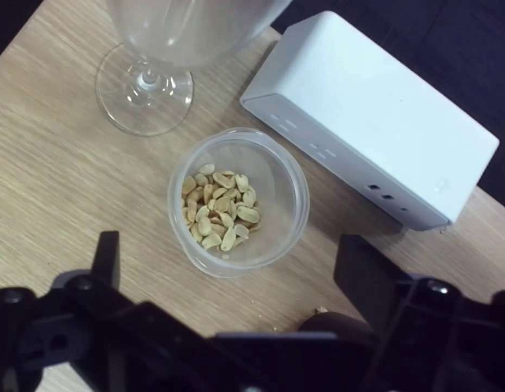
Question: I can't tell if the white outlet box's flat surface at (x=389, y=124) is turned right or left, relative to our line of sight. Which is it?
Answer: Right

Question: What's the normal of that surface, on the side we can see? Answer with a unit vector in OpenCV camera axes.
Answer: [0.38, -0.05, -0.92]

